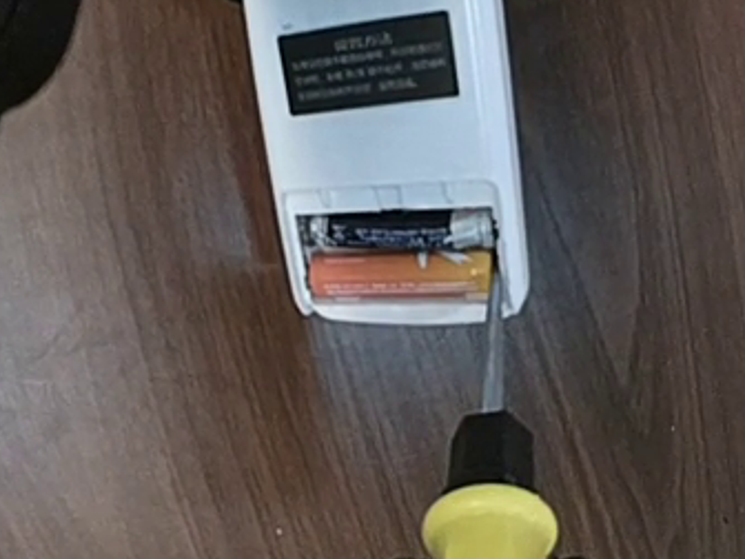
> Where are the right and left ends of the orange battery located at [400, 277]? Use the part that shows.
[491, 277] and [309, 276]
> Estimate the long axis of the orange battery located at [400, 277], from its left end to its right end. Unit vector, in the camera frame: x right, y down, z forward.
x=0.94, y=0.01, z=-0.33
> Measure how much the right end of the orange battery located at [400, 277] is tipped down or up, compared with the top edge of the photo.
0°
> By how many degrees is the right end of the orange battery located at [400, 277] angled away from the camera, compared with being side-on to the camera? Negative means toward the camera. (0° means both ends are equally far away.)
-18
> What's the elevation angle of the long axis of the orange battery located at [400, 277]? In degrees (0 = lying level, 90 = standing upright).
28°
